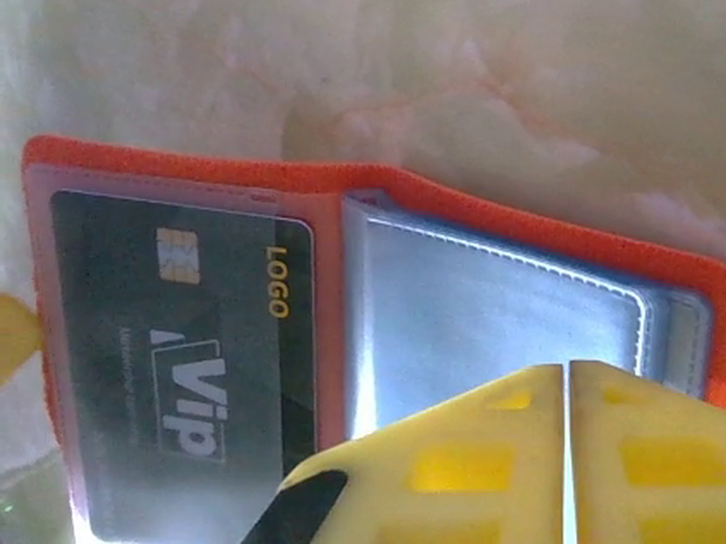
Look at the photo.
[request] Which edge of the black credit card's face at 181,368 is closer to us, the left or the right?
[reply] right
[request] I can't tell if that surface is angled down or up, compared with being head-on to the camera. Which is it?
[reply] down
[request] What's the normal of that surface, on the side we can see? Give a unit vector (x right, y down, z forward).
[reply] x=-0.40, y=0.42, z=-0.81
